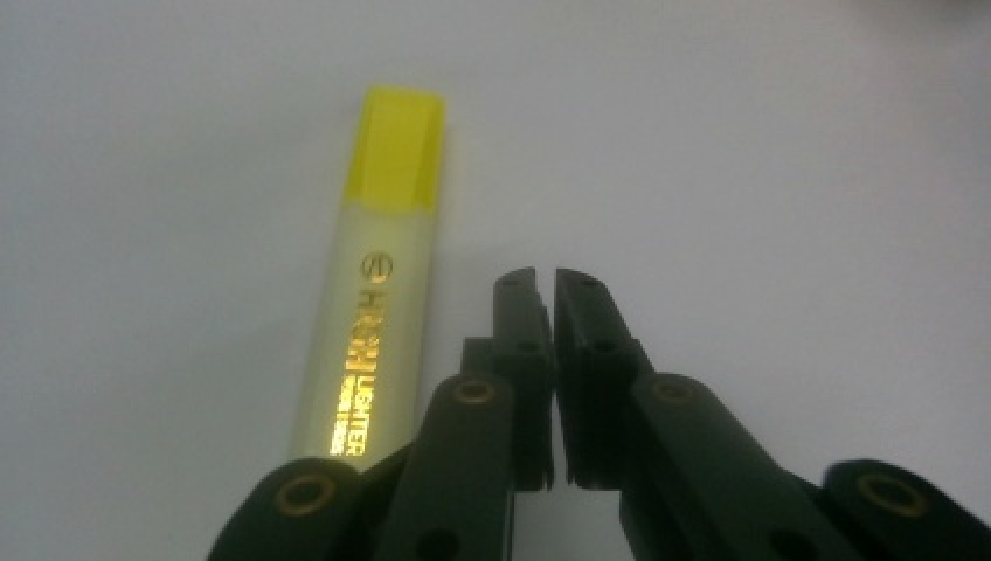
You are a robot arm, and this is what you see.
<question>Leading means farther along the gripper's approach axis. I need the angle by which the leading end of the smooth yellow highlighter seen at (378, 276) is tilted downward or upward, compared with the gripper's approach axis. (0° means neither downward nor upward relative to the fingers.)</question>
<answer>up by 53°</answer>
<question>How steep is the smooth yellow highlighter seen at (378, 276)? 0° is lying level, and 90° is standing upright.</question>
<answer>4°</answer>
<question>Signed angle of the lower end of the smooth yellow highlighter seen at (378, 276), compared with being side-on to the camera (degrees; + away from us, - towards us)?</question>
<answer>-22</answer>
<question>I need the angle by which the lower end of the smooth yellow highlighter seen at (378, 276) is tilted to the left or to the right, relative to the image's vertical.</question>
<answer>left by 6°</answer>
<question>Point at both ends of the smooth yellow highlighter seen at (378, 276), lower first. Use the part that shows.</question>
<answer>(357, 468) and (400, 87)</answer>
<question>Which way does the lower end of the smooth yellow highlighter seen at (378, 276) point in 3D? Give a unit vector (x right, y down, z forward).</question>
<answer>(-0.03, 0.94, -0.33)</answer>
